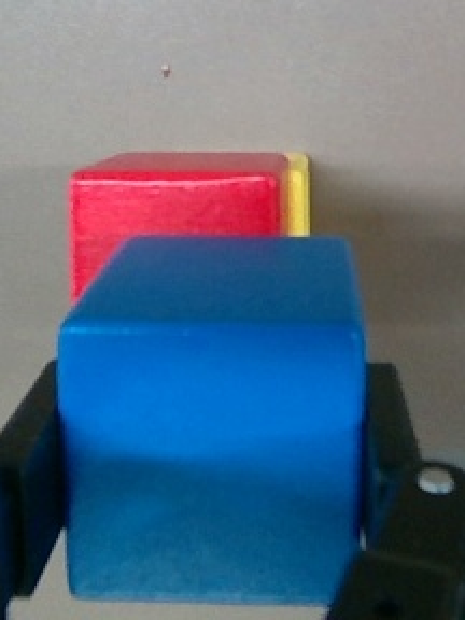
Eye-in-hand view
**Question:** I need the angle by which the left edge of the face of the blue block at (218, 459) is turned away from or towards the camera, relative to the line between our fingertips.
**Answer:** 3° away from the camera.

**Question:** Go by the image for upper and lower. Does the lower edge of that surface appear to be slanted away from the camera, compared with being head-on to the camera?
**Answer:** Yes.

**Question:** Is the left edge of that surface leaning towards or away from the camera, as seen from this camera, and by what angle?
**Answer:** 7° away from the camera.

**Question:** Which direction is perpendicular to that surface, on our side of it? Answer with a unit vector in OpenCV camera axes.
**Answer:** x=-0.09, y=0.31, z=-0.95

